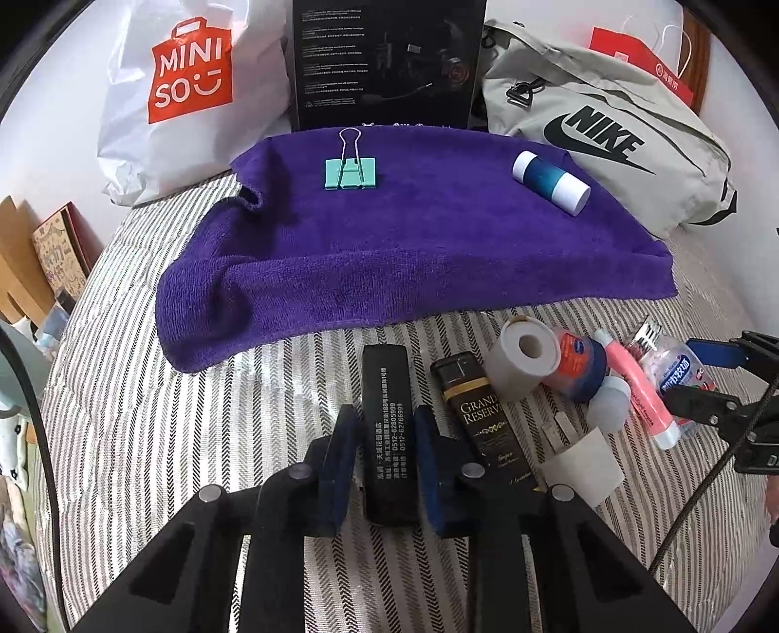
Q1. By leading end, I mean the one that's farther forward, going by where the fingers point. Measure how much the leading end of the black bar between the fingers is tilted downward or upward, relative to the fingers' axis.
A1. Up by 42 degrees.

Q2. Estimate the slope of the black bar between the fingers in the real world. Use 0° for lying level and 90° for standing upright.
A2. 0 degrees.

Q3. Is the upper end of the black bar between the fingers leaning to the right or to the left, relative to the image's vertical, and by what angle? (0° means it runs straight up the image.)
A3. Left by 2 degrees.

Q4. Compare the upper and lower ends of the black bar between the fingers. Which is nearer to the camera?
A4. Lower.

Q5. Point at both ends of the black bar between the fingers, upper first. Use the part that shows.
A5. (385, 344) and (392, 528)

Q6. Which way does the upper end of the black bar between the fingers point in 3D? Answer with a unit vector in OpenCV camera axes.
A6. [-0.04, -0.80, 0.60]

